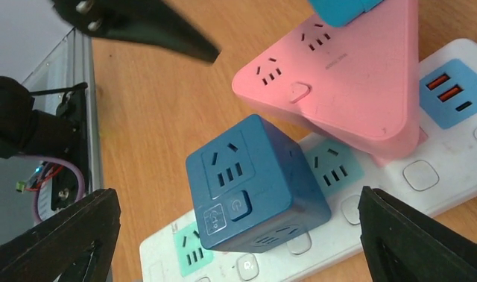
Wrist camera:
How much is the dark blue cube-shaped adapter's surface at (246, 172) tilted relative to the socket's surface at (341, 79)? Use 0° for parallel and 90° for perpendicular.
5°

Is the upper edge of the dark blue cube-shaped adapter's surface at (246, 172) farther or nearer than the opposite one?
farther

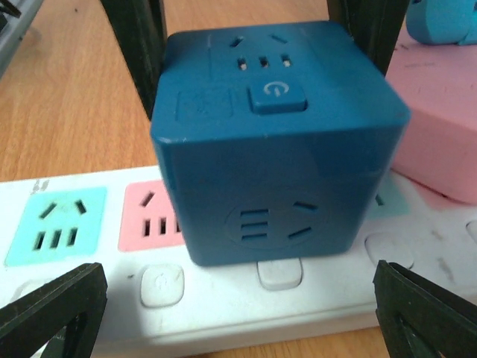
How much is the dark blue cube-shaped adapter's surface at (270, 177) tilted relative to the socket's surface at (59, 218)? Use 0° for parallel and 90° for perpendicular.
90°

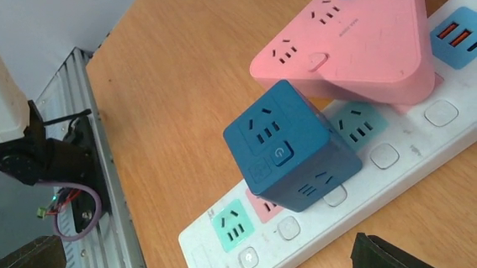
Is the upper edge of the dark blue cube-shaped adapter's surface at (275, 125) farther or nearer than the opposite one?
farther

